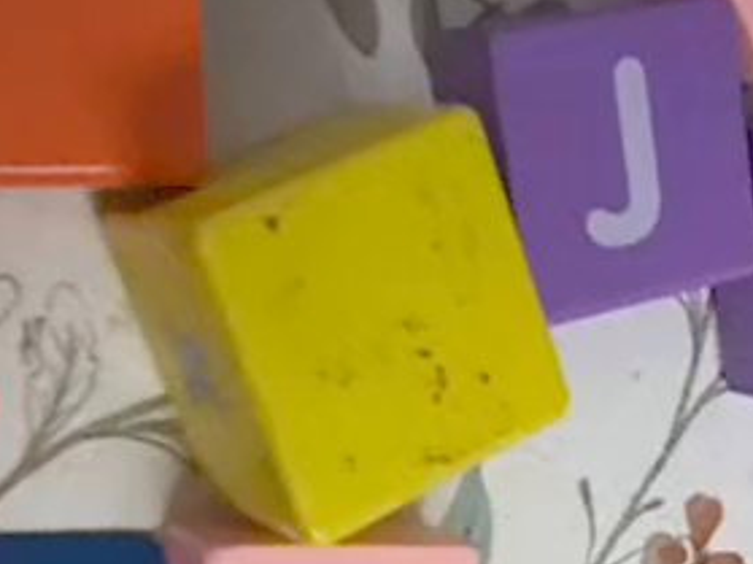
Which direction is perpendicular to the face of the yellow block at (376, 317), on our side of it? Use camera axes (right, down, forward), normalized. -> [0.32, 0.05, -0.94]
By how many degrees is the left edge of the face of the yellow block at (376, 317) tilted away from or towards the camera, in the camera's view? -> towards by 19 degrees
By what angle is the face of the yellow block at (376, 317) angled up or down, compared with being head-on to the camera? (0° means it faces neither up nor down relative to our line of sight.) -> down by 4 degrees
